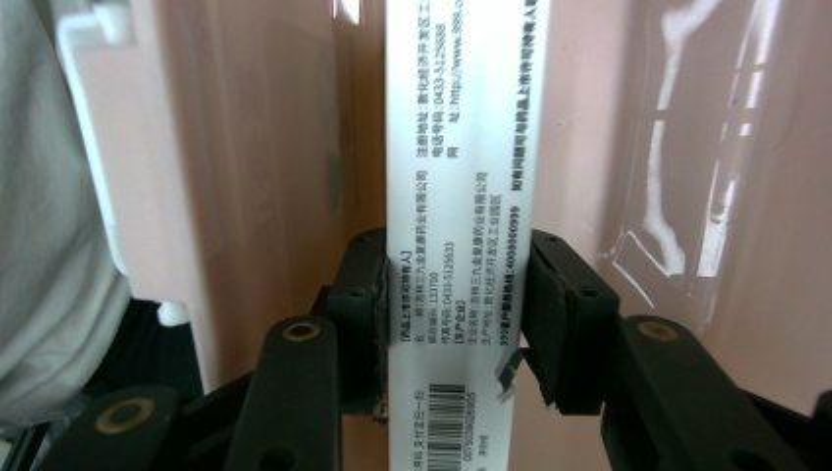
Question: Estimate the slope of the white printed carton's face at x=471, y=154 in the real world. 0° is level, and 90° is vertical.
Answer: 9 degrees

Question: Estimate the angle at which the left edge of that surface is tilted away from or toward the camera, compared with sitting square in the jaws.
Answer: 0 degrees

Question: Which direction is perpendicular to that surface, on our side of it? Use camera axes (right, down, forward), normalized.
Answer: [0.01, 0.26, -0.97]

